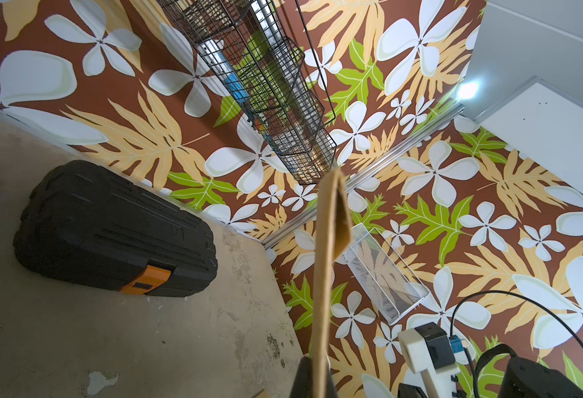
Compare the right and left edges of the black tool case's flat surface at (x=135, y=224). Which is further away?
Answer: Right
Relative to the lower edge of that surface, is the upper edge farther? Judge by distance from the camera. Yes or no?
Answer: Yes
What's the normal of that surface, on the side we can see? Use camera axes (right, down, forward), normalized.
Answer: [0.83, -0.53, -0.18]
